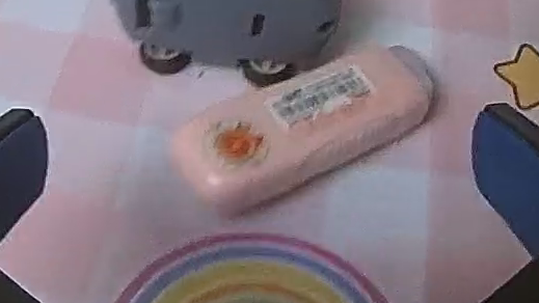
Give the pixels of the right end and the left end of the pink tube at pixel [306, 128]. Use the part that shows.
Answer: [428, 68] and [183, 184]
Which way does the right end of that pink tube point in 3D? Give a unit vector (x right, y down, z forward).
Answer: (0.83, -0.39, 0.40)
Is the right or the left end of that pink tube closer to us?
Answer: Left
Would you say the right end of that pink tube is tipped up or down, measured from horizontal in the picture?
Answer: Up
